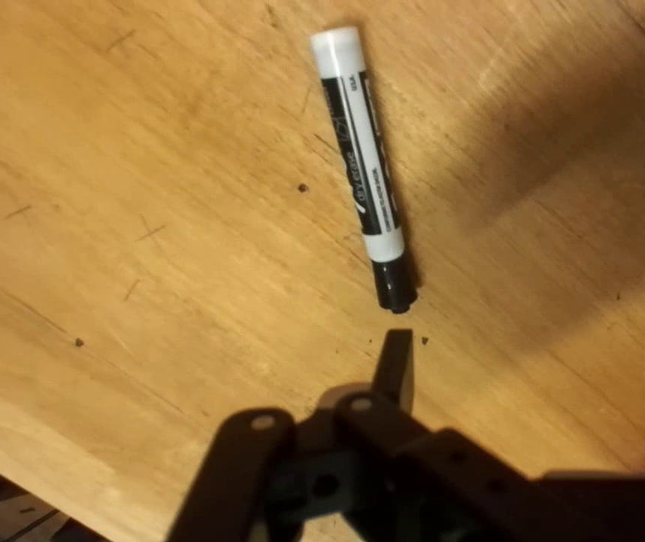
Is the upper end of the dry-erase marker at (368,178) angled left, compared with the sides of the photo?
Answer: Yes
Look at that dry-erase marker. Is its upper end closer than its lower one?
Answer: Yes
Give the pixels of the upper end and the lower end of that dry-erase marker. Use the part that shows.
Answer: (330,29) and (403,313)
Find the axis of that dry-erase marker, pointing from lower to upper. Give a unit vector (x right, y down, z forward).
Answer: (-0.27, -0.87, -0.40)
